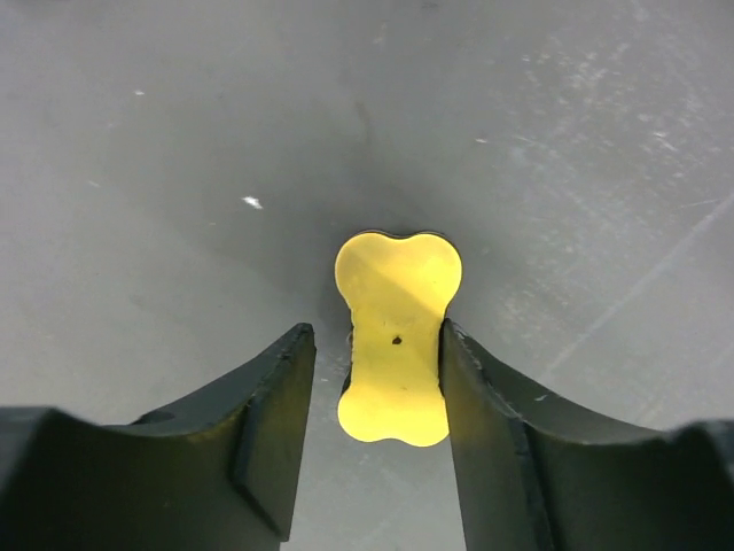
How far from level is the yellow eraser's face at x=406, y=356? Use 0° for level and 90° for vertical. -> 4°
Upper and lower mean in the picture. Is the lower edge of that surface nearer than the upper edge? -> No
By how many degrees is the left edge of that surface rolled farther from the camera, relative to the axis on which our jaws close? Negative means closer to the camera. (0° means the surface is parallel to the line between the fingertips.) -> 2
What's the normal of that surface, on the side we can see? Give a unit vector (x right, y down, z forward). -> (-0.07, 0.25, -0.97)
